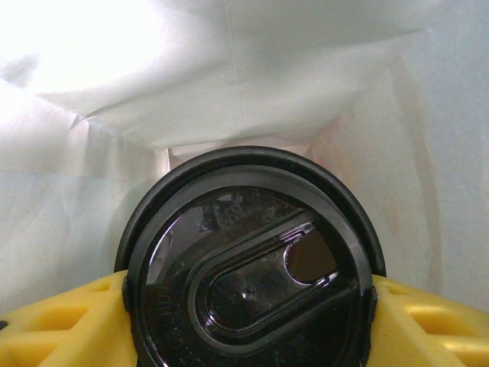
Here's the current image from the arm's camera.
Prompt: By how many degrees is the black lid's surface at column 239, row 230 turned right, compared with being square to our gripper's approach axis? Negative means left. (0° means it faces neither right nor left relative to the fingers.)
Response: 1

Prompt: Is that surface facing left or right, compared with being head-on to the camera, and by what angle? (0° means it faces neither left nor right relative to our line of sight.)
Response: 1° left

